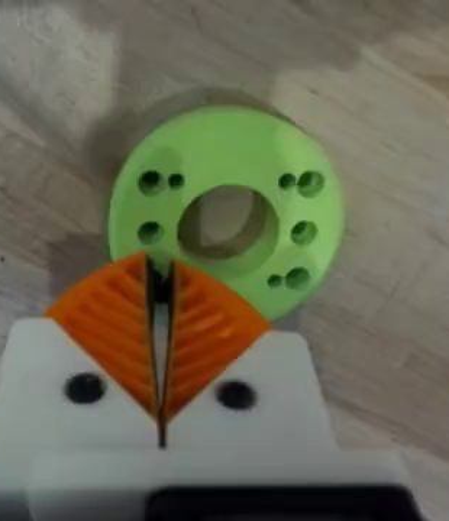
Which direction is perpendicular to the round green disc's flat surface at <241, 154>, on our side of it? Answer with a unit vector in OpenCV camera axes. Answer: (0.18, 0.37, -0.91)
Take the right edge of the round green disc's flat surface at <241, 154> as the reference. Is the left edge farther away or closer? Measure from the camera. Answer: closer
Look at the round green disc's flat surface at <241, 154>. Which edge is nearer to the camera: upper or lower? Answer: the upper edge
